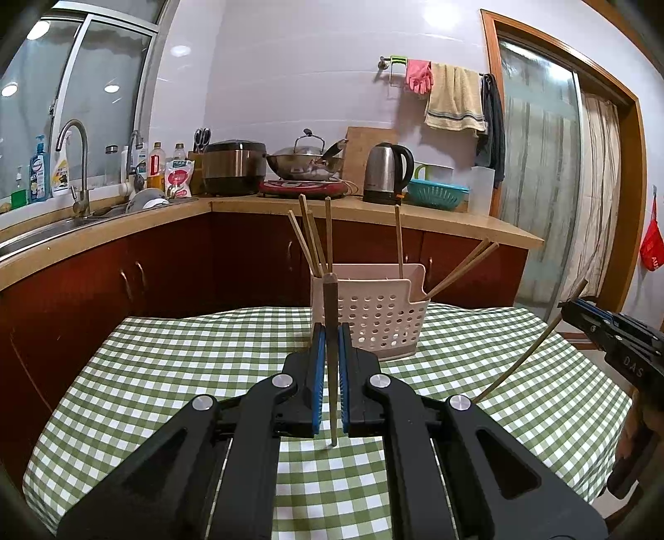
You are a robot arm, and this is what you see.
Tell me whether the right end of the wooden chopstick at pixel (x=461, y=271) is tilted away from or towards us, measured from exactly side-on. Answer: Towards
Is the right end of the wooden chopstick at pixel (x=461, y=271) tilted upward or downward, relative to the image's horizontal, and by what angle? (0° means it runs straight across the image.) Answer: Up by 36°
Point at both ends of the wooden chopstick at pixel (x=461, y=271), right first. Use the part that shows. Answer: (x=498, y=243) and (x=423, y=298)
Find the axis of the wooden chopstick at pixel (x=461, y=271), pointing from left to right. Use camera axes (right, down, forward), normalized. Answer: x=0.63, y=-0.56, z=-0.54
